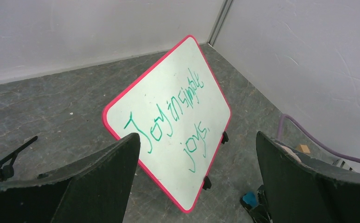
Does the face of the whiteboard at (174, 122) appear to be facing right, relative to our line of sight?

yes

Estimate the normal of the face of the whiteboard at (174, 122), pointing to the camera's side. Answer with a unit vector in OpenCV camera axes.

x=0.75, y=-0.16, z=-0.65

